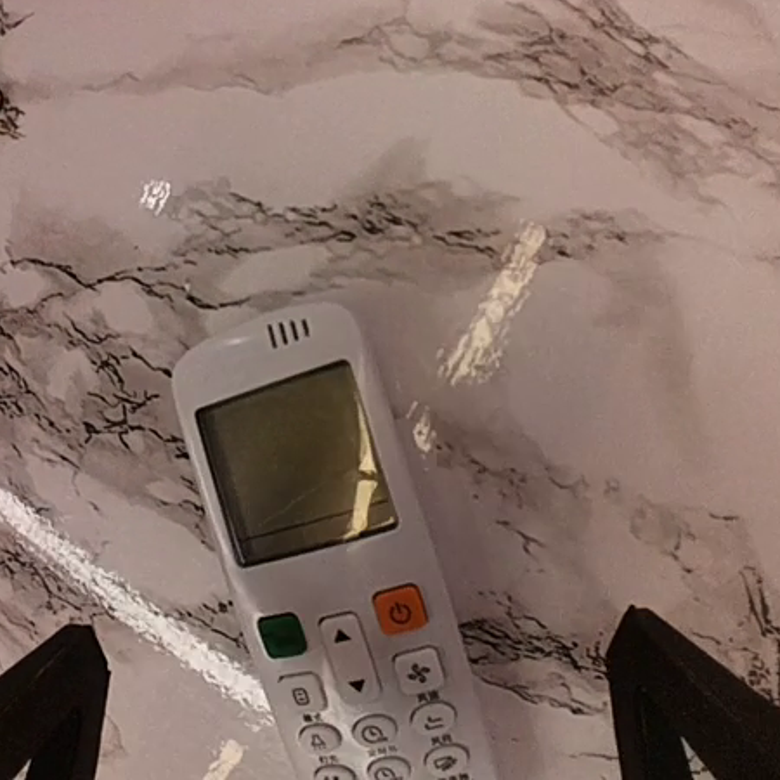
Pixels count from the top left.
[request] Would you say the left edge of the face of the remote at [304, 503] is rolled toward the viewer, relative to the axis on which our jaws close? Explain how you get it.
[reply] Normal (right, down, forward): (-0.11, -0.06, -0.99)
Line between the fingertips: (1.00, -0.01, 0.07)
Result: No
